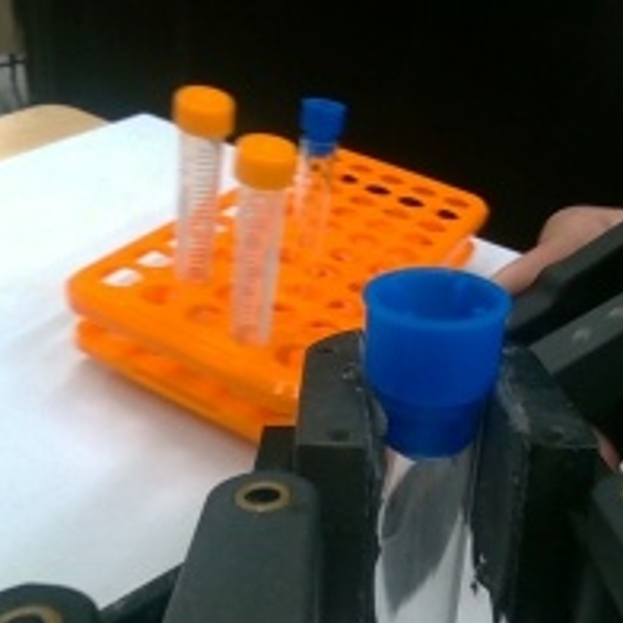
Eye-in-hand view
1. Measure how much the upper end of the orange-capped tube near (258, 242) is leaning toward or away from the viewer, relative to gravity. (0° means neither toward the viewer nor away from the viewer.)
Toward by 5 degrees
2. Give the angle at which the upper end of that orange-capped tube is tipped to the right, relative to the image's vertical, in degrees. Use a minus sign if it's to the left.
5
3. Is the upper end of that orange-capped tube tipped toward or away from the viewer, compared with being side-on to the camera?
Toward
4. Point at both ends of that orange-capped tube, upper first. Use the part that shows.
(267, 136) and (248, 342)
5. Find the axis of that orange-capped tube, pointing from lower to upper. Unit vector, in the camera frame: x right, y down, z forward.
x=0.13, y=-0.78, z=-0.61
